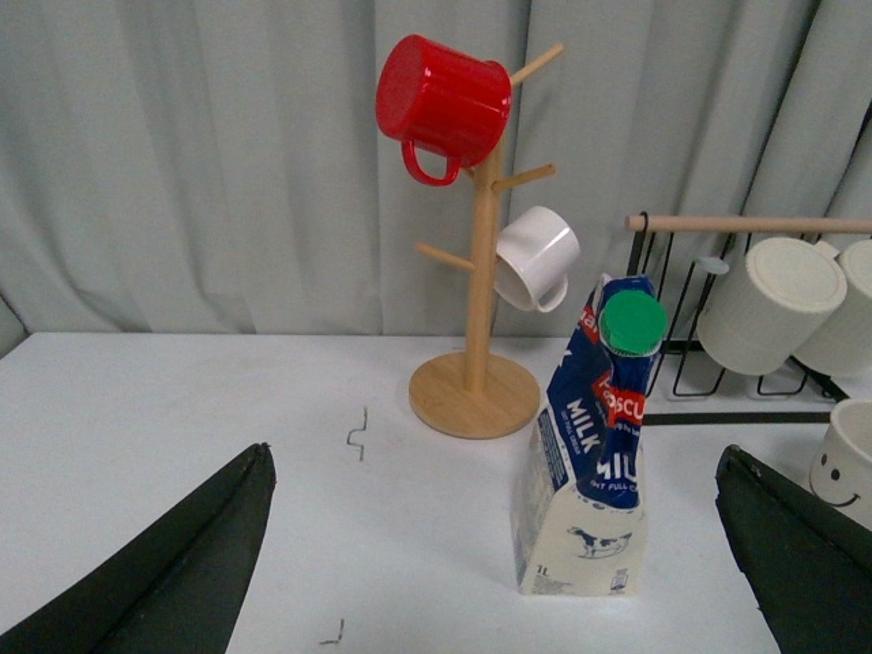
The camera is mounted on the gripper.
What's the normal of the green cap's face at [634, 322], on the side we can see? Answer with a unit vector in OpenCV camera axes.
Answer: x=-0.10, y=-0.54, z=-0.84
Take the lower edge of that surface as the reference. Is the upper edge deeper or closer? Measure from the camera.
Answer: Deeper.
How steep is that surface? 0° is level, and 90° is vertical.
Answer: 28 degrees.
